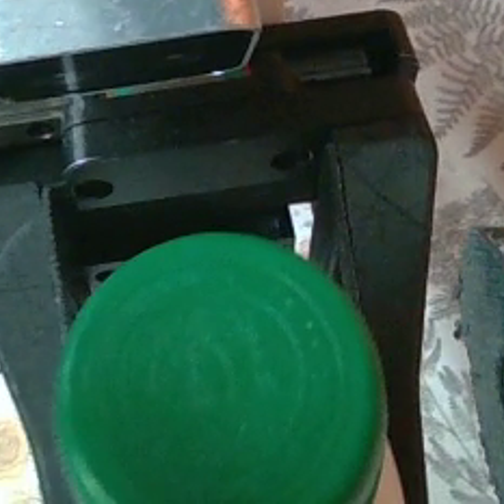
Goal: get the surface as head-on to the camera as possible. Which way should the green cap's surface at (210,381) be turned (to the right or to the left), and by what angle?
turn it 3° to the right
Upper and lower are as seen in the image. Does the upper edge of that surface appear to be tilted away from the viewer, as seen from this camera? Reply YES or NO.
YES
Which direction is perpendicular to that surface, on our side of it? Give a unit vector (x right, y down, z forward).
x=-0.01, y=-0.34, z=-0.94
